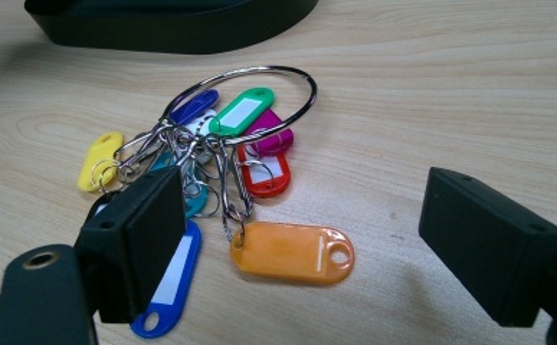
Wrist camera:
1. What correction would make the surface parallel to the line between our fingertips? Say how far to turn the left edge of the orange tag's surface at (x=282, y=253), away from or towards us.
Turn it towards us by 9°.
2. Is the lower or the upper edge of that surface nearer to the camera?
The lower edge.
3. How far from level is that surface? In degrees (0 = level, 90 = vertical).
4°.
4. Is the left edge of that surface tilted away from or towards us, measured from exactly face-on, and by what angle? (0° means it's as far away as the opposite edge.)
Away from us by 8°.
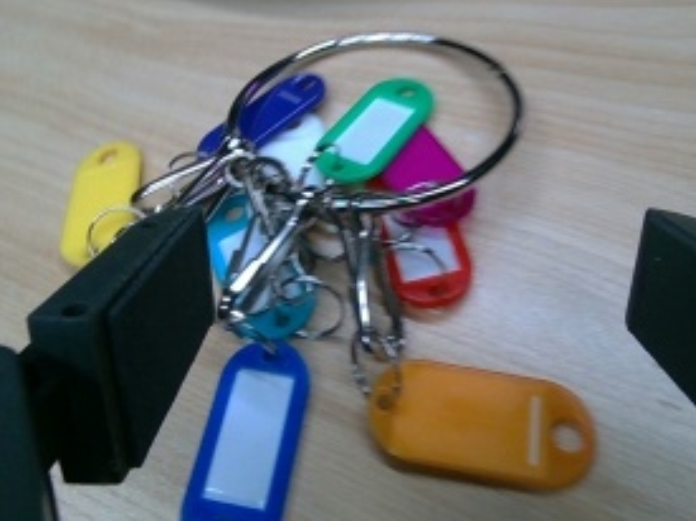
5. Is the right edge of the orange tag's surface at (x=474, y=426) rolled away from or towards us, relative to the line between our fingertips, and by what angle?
Towards us by 4°.
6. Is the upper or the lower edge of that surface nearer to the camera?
The lower edge.
